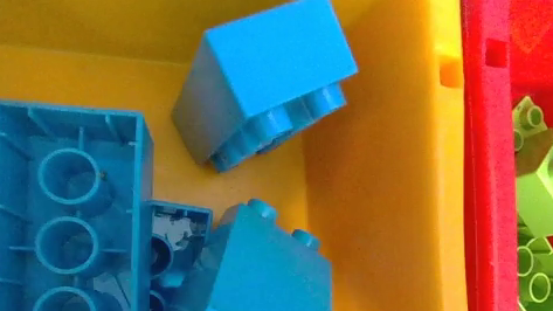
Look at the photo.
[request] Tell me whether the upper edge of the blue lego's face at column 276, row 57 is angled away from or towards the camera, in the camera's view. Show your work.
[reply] Normal (right, down, forward): (0.28, -0.18, -0.94)
Result: Away
